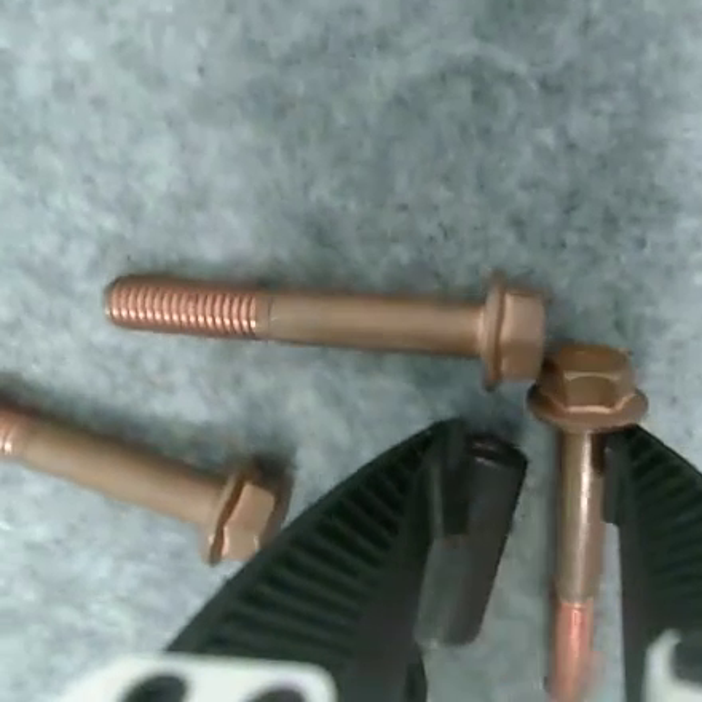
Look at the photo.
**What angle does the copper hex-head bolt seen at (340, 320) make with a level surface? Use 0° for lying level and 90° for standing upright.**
6°

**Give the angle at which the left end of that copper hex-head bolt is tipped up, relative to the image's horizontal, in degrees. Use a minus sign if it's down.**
4

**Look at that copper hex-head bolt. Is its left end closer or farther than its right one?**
farther

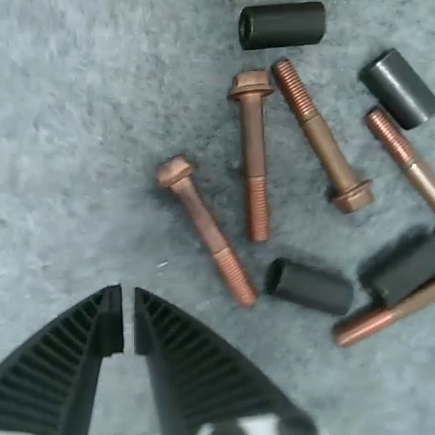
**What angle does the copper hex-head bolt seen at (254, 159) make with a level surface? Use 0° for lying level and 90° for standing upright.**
5°

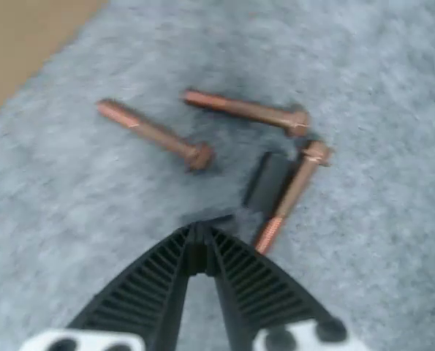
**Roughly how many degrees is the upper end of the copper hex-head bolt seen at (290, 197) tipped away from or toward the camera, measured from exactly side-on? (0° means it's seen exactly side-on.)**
0°

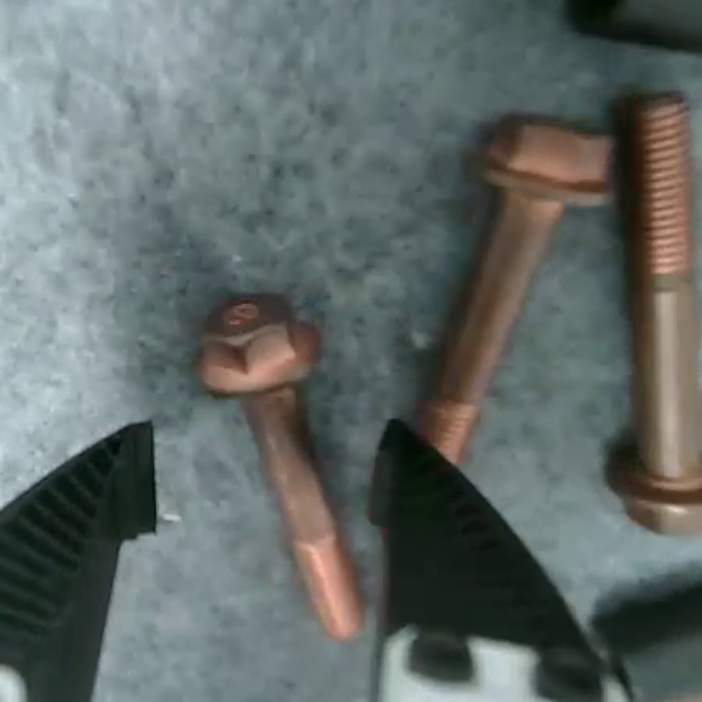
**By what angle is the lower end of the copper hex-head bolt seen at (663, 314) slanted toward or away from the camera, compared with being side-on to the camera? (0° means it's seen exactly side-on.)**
away by 22°

